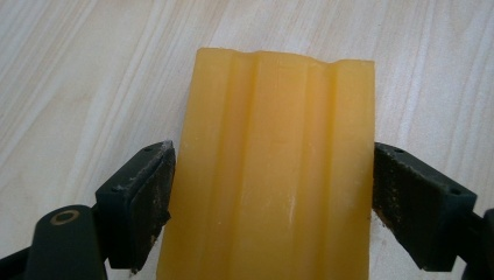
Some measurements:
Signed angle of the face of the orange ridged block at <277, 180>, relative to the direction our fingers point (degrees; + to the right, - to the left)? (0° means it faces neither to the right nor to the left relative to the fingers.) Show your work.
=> Normal (right, down, forward): [-0.06, -0.19, -0.98]
Fingers: [0.00, -0.30, 0.95]
Result: -4
